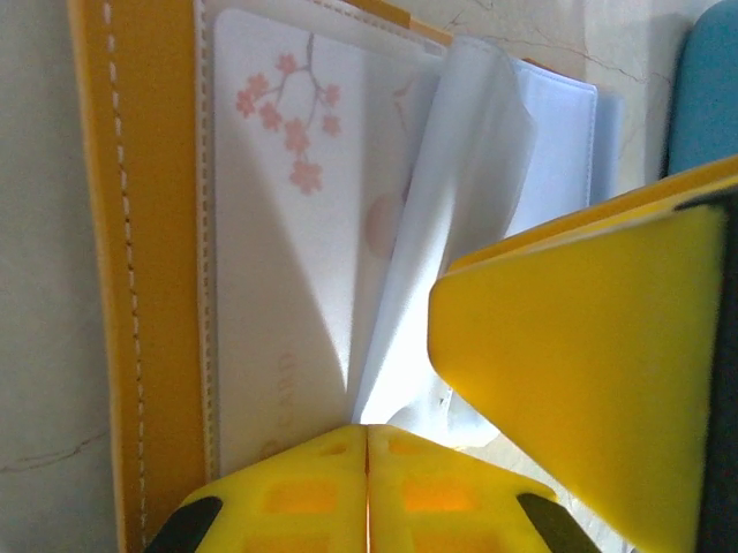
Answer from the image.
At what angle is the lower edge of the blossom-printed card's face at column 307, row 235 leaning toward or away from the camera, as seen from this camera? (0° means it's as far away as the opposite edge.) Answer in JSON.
{"direction": "away", "degrees": 6}
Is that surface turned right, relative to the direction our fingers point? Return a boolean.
True
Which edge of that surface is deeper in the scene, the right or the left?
Right
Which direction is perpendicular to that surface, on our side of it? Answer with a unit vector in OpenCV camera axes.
(0.70, 0.15, -0.69)
